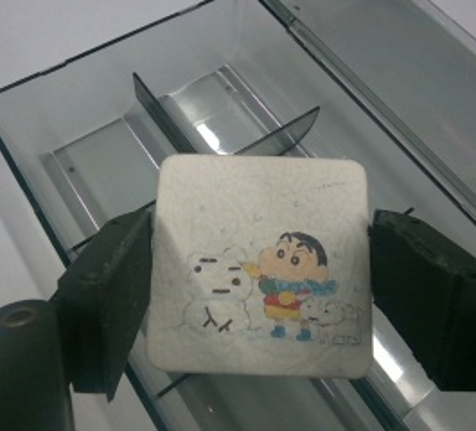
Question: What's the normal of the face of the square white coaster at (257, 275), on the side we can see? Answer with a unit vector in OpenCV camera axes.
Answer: (-0.03, -0.25, -0.97)

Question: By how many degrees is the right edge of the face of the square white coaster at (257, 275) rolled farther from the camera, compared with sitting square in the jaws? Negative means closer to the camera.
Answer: -3

